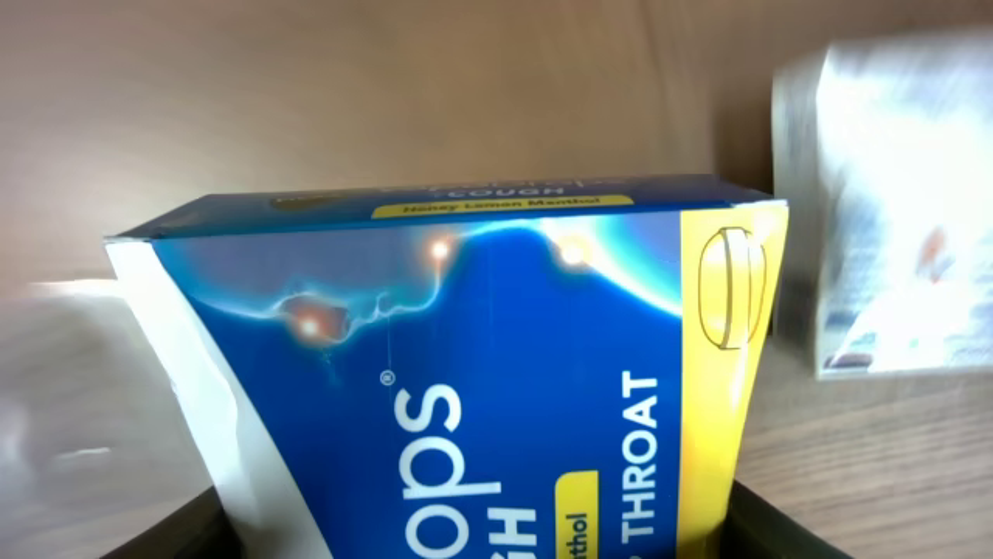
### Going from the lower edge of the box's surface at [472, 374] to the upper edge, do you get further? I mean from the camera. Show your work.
Normal (right, down, forward): (0.01, 0.25, -0.97)
Result: No

